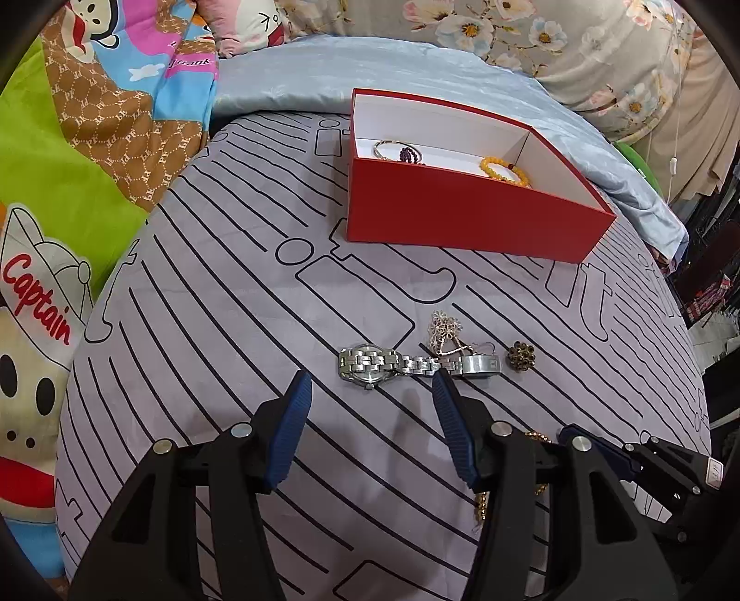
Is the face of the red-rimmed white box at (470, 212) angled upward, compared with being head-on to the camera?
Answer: No.
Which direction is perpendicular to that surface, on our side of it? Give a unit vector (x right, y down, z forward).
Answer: x=0.03, y=0.85, z=-0.52
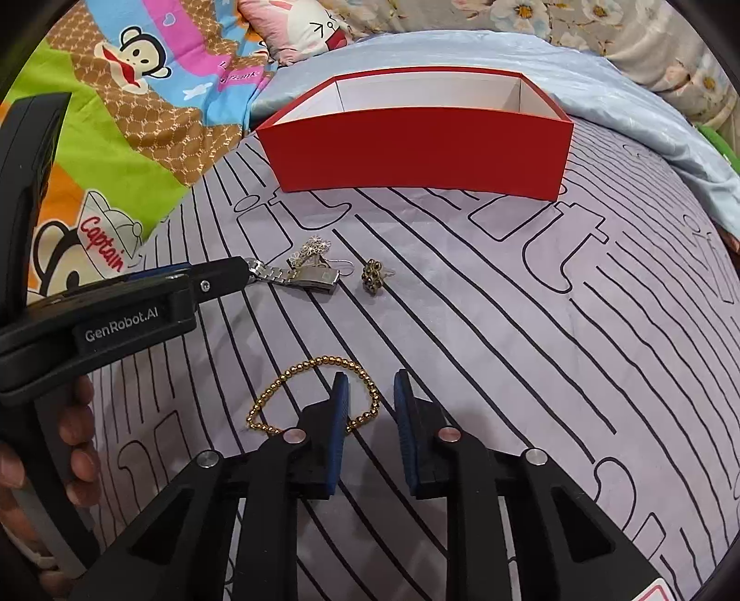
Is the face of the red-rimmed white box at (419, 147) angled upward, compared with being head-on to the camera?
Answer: No.
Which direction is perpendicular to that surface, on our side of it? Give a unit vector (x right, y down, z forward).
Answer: x=-0.24, y=0.84, z=-0.48
